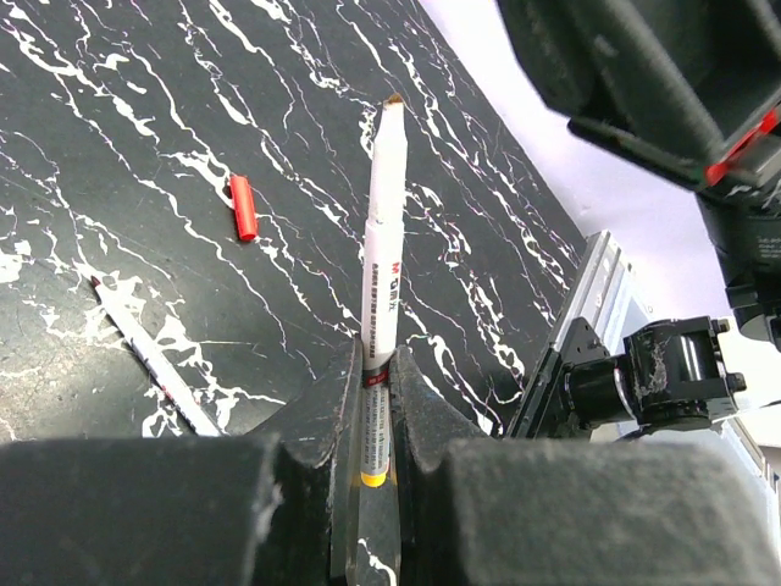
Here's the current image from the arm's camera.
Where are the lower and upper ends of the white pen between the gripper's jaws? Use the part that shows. (371, 486) and (392, 94)
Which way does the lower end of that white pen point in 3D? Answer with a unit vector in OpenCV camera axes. [-0.06, 0.88, 0.47]
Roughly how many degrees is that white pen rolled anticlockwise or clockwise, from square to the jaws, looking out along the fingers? 3° clockwise
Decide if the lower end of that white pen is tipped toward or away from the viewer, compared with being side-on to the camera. away from the viewer
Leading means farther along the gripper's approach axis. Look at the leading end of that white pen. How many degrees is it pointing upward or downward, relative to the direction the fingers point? 69° upward
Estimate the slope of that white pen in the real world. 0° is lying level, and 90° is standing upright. 41°
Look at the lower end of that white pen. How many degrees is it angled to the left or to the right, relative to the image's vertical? 3° to the left
